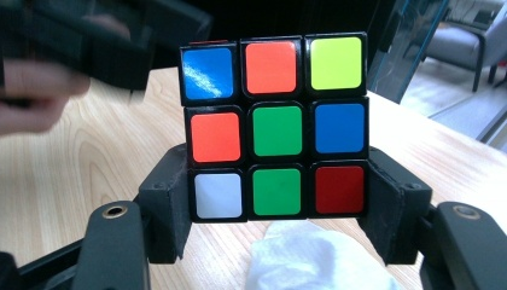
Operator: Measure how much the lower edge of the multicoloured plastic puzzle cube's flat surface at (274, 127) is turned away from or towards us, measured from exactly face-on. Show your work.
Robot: Normal (right, down, forward): x=-0.01, y=0.13, z=-0.99
Result: 4 degrees away from us.
